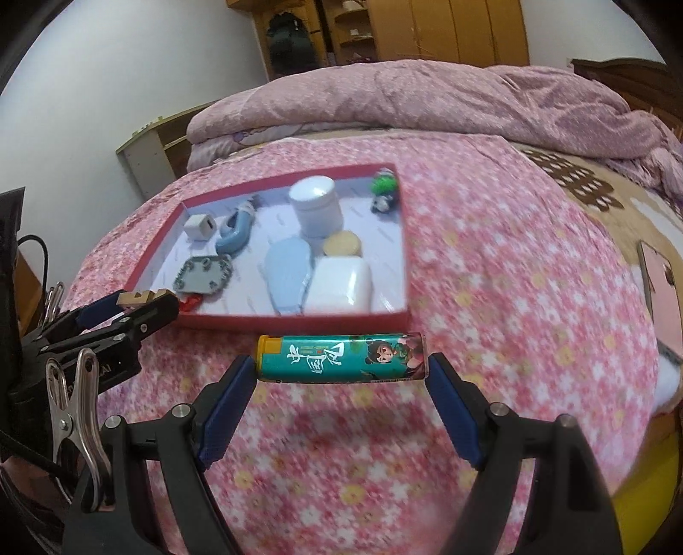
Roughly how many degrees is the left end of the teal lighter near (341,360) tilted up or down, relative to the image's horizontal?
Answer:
0°
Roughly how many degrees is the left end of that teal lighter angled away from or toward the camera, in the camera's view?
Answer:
away from the camera by 5°
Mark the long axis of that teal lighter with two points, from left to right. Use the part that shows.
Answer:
(255,357) and (426,357)
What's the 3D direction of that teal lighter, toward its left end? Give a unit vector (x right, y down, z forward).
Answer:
[-1.00, 0.03, 0.08]
